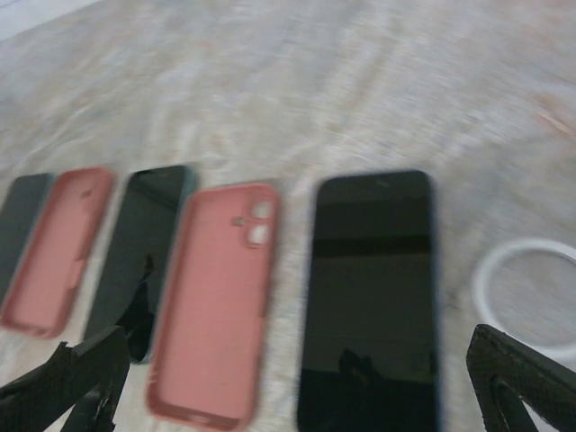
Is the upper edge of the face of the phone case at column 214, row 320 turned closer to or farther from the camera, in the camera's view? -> farther from the camera
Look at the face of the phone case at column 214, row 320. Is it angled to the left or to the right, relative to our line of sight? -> to the left
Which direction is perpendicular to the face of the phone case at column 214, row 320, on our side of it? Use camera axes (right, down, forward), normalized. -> [-0.38, -0.37, -0.85]
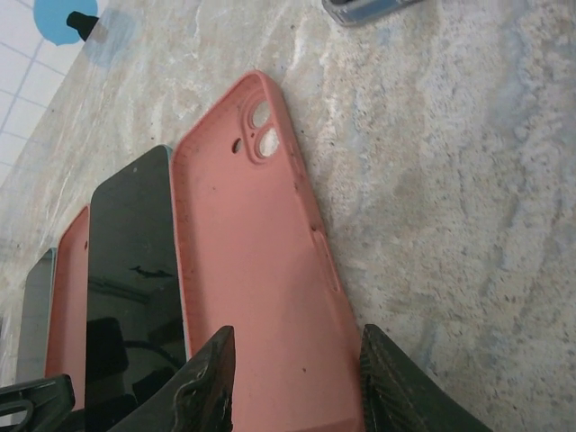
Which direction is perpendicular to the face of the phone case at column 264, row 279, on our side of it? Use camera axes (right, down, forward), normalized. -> [-0.64, -0.23, -0.73]
